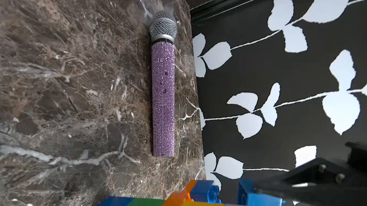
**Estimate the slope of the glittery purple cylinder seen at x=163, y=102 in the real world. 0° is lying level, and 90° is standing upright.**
3°

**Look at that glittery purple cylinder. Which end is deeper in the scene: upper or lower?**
upper

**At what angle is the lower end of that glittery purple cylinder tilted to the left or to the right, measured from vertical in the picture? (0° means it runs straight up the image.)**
1° right

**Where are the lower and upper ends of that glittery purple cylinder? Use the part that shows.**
x=163, y=156 and x=162, y=41

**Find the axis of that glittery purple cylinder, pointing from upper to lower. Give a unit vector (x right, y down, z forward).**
(0.02, 0.97, -0.25)

